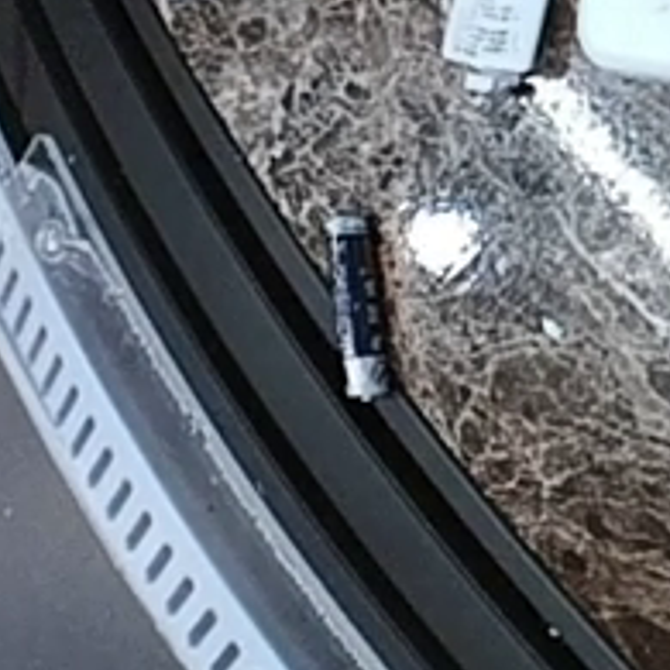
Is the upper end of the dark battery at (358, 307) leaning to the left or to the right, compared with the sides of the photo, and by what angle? 7 deg to the left
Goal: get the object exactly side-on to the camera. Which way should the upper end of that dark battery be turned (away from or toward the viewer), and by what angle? turn it 1 deg toward the viewer
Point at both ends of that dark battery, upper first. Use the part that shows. (348, 214) and (370, 400)
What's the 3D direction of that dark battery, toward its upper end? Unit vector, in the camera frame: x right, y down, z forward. x=-0.10, y=-0.99, z=0.00
